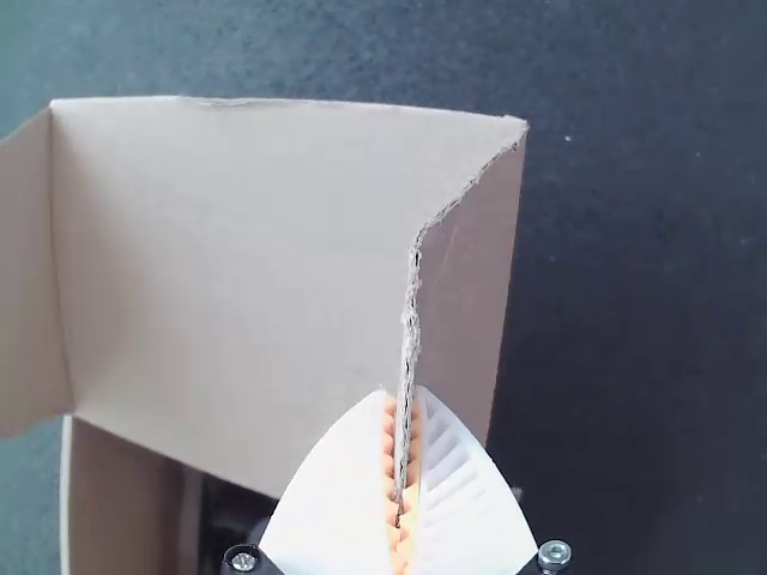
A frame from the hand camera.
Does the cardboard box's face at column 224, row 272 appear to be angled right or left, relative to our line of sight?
left
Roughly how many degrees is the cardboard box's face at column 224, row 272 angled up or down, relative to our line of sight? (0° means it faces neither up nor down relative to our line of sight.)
11° down
